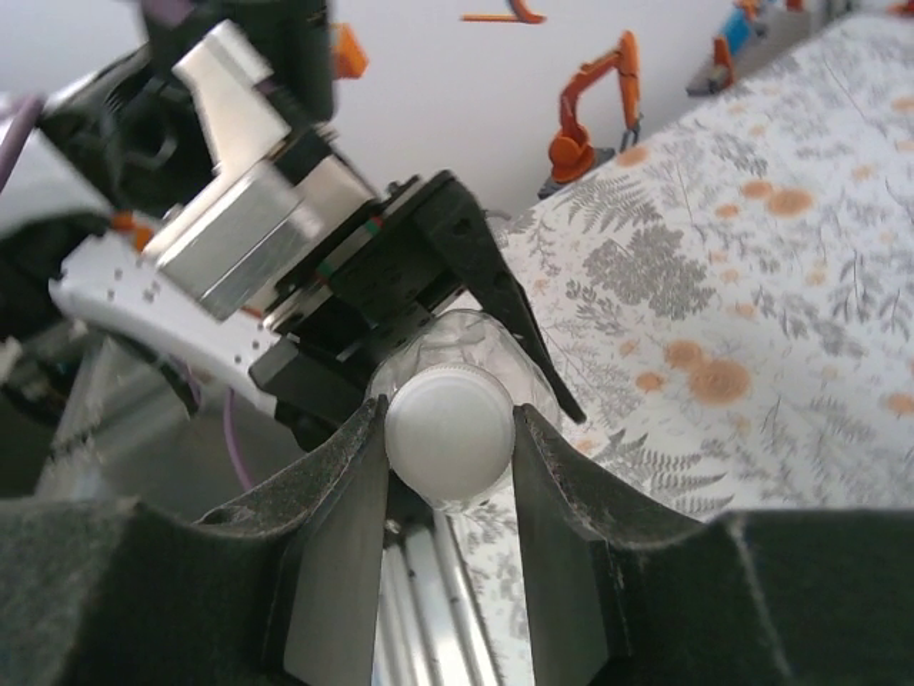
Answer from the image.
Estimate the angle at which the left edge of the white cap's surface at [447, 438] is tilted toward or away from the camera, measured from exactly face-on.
Away by 4 degrees
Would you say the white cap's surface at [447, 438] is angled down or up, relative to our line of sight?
Down
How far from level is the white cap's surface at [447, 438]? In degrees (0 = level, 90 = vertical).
54 degrees
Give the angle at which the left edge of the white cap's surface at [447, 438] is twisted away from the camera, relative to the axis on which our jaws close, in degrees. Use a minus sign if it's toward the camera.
2
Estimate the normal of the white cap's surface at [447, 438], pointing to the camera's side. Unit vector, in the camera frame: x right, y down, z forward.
(-0.05, 0.14, -0.99)
